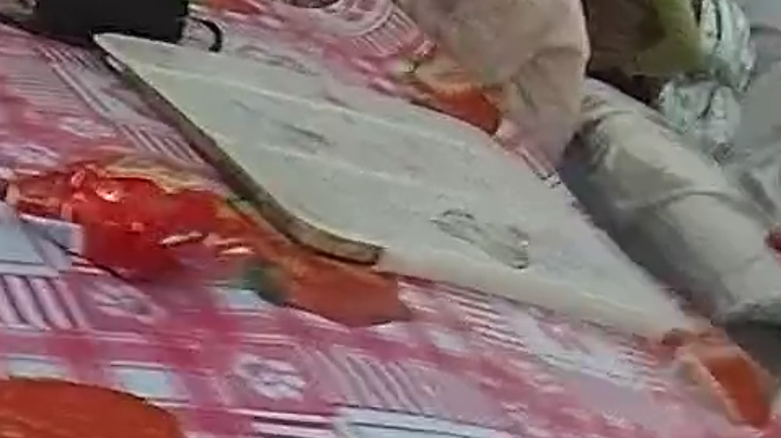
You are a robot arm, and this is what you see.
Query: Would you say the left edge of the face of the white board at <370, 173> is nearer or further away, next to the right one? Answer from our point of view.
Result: Nearer
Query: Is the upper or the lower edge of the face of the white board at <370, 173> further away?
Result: Upper
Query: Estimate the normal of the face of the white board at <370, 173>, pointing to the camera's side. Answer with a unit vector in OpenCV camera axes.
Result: [0.41, -0.85, -0.32]
